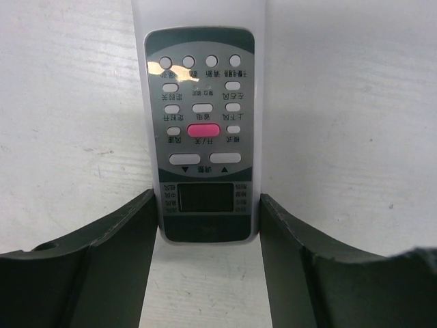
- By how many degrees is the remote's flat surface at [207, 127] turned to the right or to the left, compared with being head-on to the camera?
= 3° to the left
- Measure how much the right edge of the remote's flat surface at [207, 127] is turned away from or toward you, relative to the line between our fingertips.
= 0°
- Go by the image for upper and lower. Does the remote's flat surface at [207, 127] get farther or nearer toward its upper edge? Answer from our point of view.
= nearer
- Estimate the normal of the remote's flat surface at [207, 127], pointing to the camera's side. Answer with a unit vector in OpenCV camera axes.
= x=-0.01, y=0.32, z=-0.95
